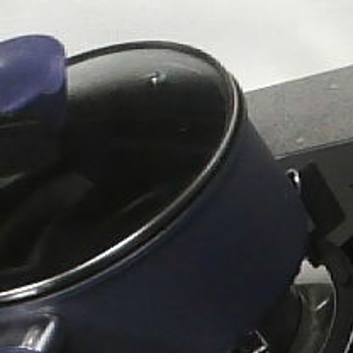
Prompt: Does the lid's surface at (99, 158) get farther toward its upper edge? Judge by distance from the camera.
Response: Yes.

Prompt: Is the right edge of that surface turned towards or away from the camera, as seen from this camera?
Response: Towards.

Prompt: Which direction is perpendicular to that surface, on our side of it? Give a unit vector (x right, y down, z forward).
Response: [-0.39, -0.69, -0.60]

